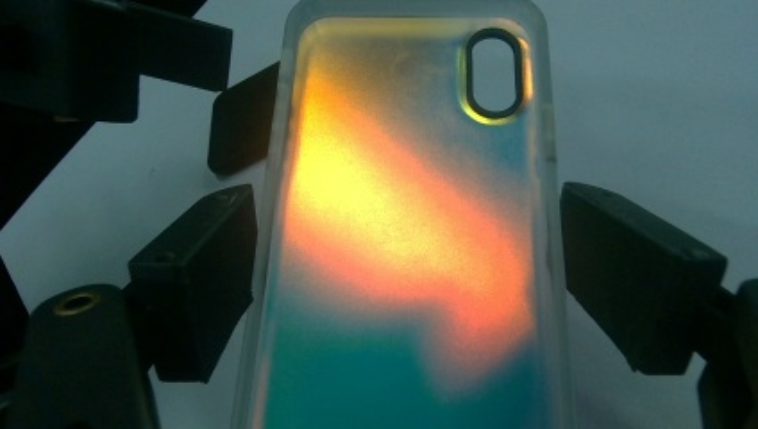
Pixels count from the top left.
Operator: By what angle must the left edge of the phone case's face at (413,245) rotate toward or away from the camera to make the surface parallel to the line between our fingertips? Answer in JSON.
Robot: {"turn": "toward", "degrees": 2}
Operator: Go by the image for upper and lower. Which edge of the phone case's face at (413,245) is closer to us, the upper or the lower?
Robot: The lower edge
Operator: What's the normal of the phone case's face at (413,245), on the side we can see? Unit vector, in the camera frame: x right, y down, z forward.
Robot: (-0.02, -0.30, -0.95)
